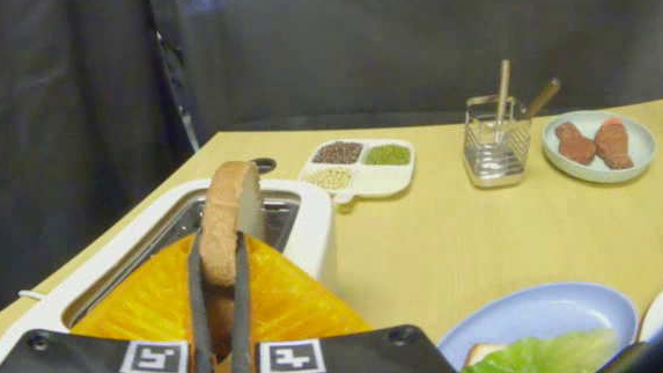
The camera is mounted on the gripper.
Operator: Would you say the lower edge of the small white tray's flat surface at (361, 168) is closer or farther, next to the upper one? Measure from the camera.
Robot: Closer.
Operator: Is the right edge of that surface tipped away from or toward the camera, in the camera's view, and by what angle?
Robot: Toward the camera by 7°.
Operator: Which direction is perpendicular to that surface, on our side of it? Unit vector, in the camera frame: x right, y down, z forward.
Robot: (-0.09, -0.81, -0.57)
